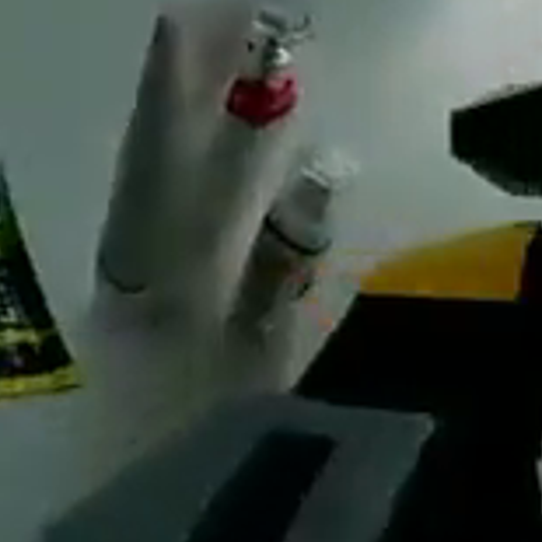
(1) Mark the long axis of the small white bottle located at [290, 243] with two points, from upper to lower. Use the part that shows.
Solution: [332, 149] and [250, 336]
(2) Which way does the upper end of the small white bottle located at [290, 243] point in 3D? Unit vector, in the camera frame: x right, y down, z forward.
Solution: x=0.31, y=-0.68, z=-0.67
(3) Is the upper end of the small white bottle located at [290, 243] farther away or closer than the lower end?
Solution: Closer
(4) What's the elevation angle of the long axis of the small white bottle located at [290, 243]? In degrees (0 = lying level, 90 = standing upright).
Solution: 87 degrees
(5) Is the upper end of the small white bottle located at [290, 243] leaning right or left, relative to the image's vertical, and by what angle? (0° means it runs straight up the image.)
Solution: 24 degrees right
